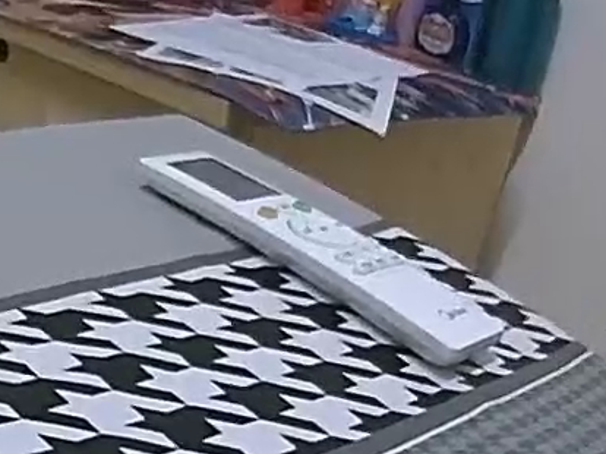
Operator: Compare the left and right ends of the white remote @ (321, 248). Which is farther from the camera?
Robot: left
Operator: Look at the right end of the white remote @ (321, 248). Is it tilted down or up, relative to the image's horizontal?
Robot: down
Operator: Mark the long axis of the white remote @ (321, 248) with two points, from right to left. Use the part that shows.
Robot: (489, 357) and (145, 151)
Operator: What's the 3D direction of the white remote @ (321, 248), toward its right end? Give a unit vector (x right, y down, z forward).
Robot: x=0.74, y=0.42, z=-0.53
